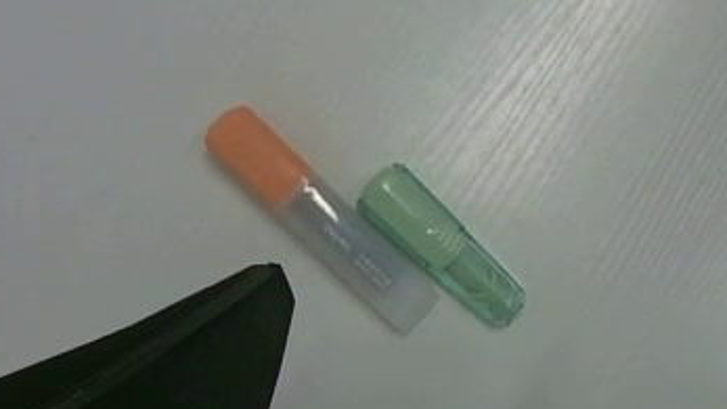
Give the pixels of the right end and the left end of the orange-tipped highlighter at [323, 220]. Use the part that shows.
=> [423, 316] and [218, 118]
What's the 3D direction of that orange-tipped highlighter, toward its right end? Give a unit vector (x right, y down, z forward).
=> [0.71, 0.70, 0.04]
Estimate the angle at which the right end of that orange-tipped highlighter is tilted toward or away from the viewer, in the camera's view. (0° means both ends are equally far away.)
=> away by 1 deg
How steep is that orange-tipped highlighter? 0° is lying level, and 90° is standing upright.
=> 9 deg
